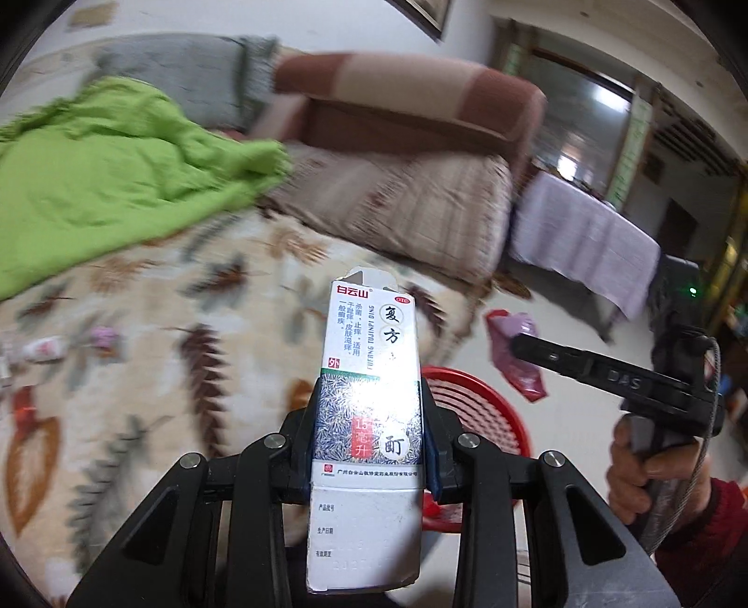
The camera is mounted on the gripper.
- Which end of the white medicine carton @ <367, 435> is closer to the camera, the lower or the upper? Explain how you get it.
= Ends: upper <371, 267>; lower <363, 597>
Axis, lower to upper (right, down, forward): [0.02, -0.81, 0.59]
Result: the lower end
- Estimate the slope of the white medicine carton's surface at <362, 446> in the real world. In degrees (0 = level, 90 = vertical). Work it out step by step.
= Normal (right, down, forward): [0.26, -0.57, -0.78]
Up: [0.22, -0.80, -0.55]
Result: 19°
